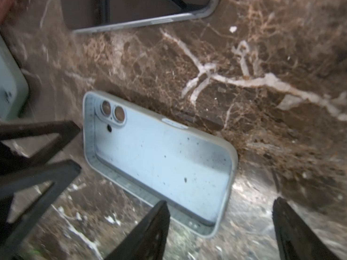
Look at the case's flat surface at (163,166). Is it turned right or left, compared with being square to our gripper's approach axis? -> left
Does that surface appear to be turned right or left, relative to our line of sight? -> left
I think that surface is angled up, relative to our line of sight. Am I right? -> no
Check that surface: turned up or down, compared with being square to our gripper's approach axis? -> up
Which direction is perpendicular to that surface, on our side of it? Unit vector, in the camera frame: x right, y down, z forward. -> (-0.60, 0.23, -0.77)
